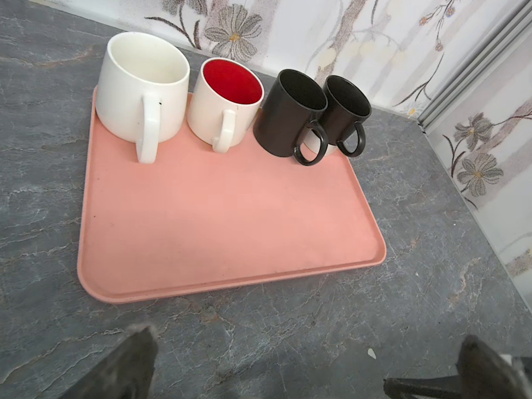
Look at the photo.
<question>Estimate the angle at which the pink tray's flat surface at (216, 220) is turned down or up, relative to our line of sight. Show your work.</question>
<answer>Normal (right, down, forward): x=0.40, y=-0.53, z=-0.75
Result: 30 deg up</answer>
